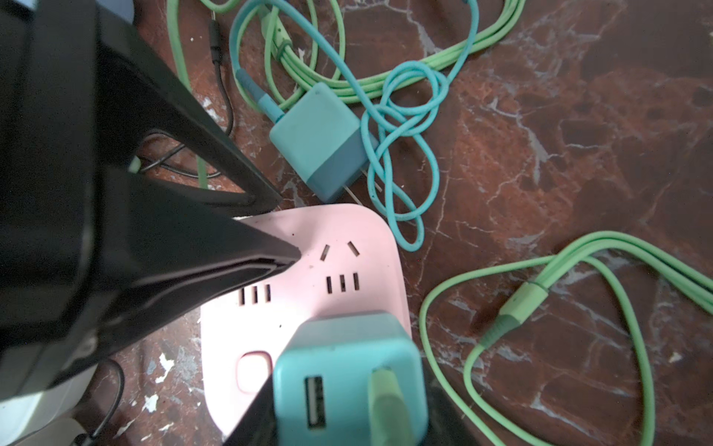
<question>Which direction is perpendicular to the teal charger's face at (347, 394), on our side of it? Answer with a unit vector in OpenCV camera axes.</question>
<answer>[-0.03, -0.18, -0.98]</answer>
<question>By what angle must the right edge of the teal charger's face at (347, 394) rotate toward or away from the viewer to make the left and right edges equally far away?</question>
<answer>Turn it 4° away from the viewer.</answer>
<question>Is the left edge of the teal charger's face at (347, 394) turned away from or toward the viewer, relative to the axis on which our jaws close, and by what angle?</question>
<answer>4° away from the viewer.</answer>
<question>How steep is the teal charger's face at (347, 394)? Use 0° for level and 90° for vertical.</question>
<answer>7°.</answer>
